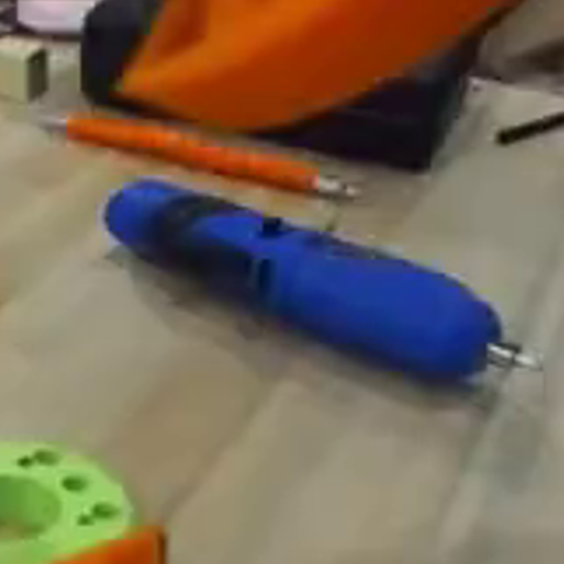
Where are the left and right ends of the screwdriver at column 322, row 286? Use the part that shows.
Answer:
column 109, row 201 and column 538, row 372
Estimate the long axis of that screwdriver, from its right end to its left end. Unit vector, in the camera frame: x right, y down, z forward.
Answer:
(-0.82, -0.33, 0.47)
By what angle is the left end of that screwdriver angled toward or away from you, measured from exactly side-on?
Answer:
Away by 27 deg
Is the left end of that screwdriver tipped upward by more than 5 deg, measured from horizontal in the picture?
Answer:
Yes
